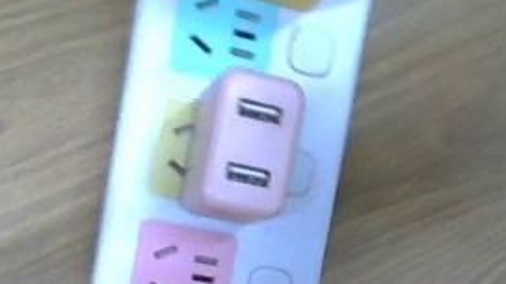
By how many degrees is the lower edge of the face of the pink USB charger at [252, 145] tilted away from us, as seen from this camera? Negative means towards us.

-7

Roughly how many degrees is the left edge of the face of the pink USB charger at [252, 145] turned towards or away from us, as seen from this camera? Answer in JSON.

{"direction": "towards", "degrees": 11}

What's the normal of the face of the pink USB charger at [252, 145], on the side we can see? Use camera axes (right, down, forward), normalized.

(0.20, -0.13, -0.97)

